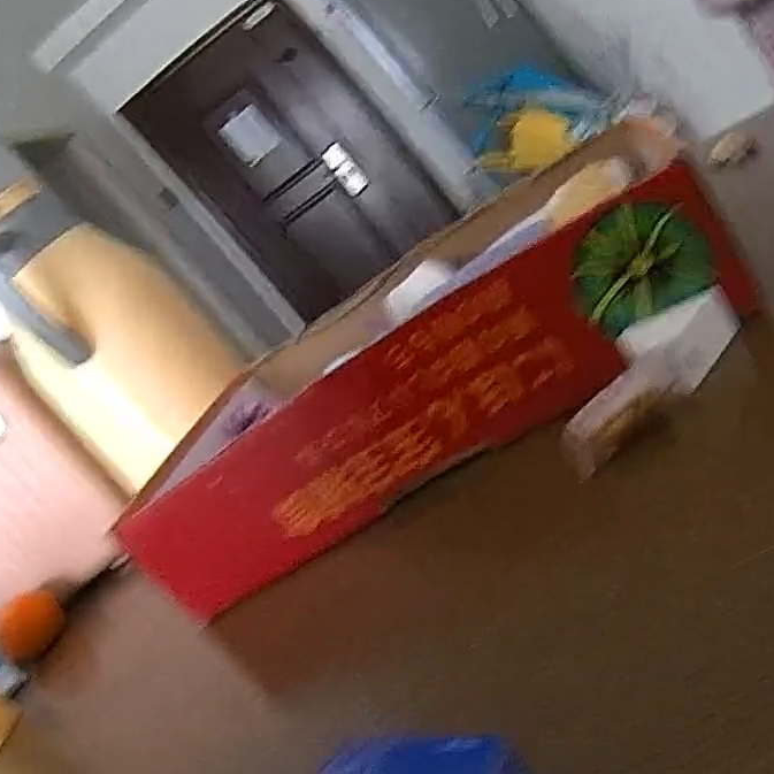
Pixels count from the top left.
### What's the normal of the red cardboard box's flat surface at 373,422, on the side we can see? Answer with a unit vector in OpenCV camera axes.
[-0.12, 0.43, -0.89]

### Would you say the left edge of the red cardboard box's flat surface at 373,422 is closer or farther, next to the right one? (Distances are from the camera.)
farther

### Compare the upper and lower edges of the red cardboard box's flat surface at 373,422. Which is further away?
lower

